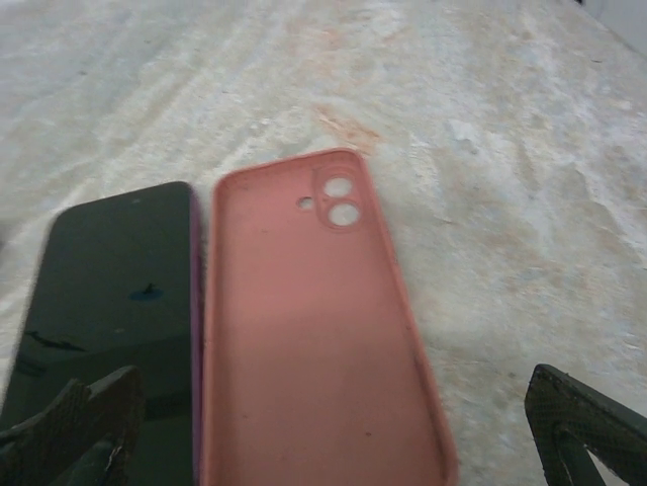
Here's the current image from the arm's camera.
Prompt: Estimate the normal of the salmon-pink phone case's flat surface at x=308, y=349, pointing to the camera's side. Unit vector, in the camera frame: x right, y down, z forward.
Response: [-0.10, -0.59, -0.80]

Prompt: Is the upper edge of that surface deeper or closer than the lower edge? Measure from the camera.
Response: Deeper

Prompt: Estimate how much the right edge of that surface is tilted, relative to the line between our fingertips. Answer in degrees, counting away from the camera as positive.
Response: -4

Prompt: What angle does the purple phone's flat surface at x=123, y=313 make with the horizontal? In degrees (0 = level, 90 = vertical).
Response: 2 degrees

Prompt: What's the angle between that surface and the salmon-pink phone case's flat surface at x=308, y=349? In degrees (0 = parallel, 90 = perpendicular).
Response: 2 degrees

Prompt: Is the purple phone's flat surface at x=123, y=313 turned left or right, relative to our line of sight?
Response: Left

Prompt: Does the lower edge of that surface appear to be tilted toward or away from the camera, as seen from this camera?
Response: Toward the camera

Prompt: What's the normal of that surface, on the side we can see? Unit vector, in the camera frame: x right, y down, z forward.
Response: [-0.13, -0.58, -0.81]

